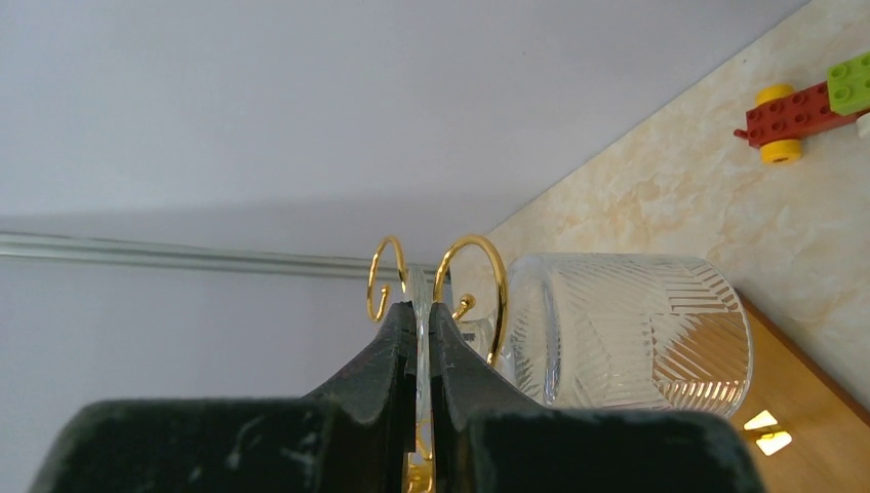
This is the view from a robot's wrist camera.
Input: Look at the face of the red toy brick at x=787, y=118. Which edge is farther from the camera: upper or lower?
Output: Upper.
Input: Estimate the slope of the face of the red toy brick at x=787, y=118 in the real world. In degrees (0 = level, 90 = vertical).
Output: 1 degree.
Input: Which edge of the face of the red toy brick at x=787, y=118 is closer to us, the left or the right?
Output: Right.
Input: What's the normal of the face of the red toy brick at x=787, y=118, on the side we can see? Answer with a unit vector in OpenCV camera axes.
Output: [-0.90, -0.11, -0.43]
